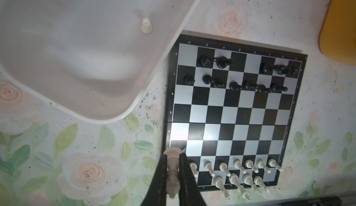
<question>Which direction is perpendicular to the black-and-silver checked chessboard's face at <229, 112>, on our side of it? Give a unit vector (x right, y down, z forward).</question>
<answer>x=0.20, y=0.25, z=-0.95</answer>
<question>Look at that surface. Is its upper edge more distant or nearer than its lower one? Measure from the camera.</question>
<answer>nearer</answer>
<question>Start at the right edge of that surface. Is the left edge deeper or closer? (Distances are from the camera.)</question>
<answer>closer</answer>
